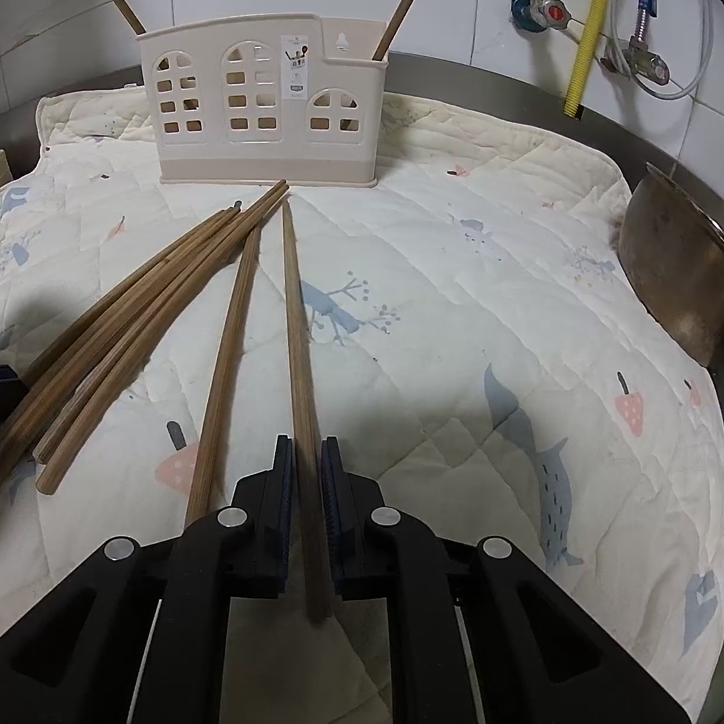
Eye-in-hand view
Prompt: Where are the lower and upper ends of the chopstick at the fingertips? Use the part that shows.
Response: <320, 622> and <286, 199>

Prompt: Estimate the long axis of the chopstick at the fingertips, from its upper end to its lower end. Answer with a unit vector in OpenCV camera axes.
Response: (0.17, 0.78, -0.60)

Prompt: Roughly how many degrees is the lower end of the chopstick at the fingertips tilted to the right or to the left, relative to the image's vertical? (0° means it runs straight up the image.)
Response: 5 deg to the right

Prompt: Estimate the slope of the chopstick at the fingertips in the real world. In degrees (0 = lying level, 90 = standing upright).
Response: 0 deg

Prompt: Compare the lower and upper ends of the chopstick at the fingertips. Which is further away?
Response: the upper end

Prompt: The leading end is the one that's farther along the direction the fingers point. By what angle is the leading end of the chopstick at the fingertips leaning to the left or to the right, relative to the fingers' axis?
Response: 5 deg to the left

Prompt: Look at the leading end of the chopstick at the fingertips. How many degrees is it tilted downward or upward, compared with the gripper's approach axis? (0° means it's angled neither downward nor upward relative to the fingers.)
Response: 36 deg upward

